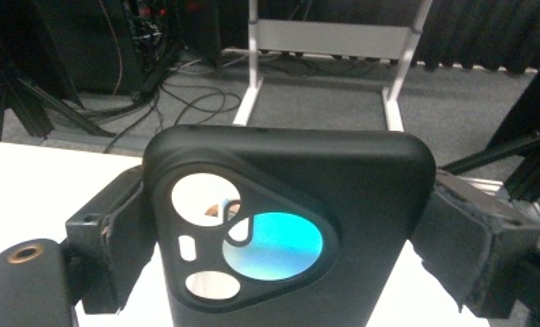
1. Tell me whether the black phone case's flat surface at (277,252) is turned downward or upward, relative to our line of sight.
Down
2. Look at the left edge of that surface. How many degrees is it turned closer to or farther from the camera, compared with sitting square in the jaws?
0°
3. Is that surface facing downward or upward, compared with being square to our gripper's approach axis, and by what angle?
7° down
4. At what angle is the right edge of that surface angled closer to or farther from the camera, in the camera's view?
6° farther
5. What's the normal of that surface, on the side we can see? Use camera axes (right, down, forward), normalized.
(0.06, 0.42, -0.90)
